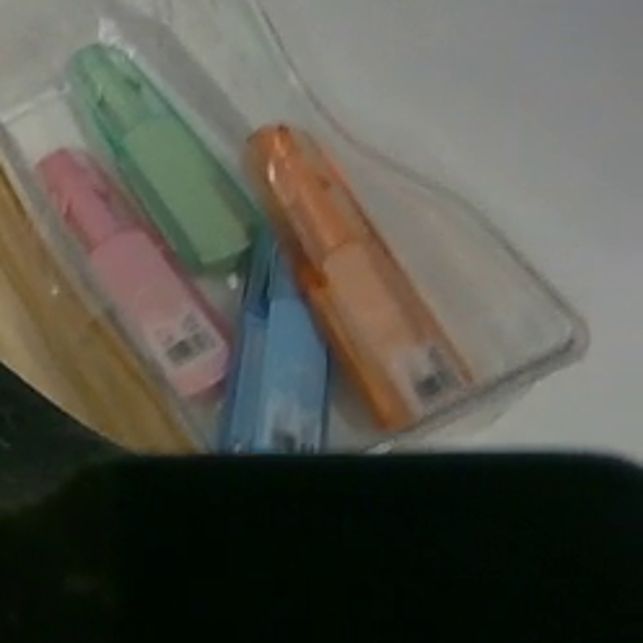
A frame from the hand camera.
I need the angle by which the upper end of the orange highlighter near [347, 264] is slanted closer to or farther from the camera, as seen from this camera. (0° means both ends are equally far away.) 5 deg farther
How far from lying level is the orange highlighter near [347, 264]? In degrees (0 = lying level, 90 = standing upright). 15 deg
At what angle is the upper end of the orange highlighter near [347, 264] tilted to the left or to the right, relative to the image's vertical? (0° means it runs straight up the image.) 30 deg left
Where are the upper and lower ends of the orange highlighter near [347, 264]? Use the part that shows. [267, 124] and [433, 416]
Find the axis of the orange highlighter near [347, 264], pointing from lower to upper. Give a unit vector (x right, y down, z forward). x=-0.43, y=-0.90, z=0.04
